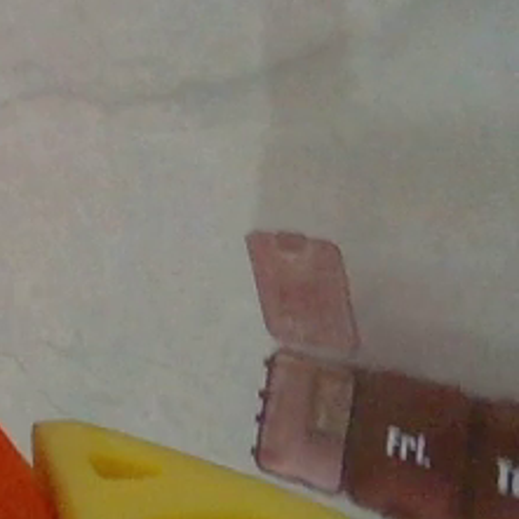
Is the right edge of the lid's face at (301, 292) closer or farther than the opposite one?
closer
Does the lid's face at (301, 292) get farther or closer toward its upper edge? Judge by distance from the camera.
closer
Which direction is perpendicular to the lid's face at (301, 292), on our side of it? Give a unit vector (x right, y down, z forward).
x=-0.46, y=0.50, z=-0.73
